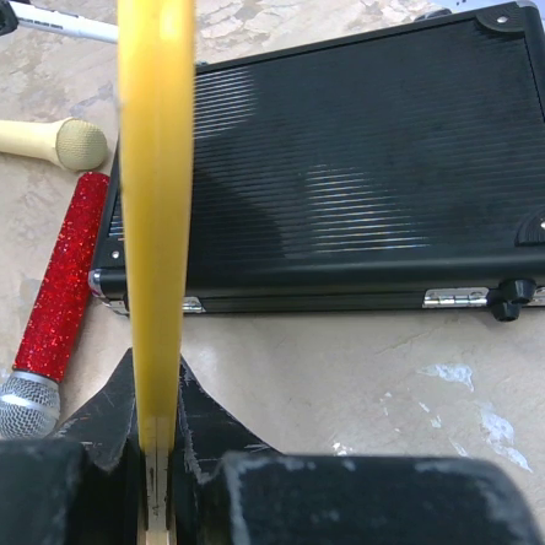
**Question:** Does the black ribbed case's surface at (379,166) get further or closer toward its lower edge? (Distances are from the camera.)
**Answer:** Closer.

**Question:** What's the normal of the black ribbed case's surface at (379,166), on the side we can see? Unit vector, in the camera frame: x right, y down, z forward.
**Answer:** [-0.15, -0.46, -0.87]

